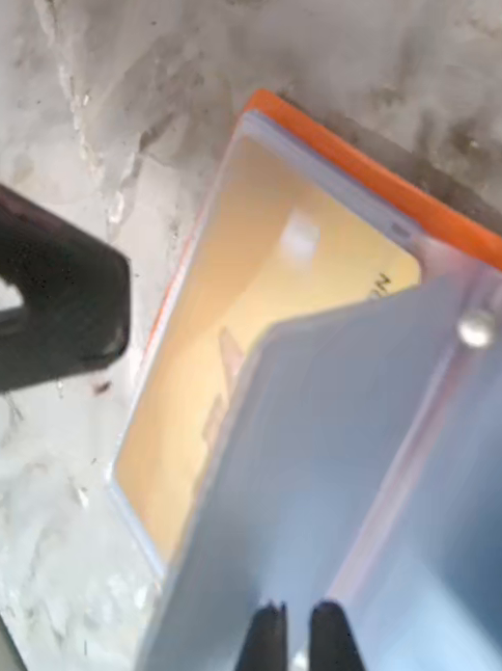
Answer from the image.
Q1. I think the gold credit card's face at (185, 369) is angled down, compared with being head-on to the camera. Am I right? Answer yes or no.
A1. yes

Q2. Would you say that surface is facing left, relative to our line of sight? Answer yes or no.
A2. yes

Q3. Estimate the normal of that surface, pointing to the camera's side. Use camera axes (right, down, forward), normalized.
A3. [-0.73, 0.14, -0.67]

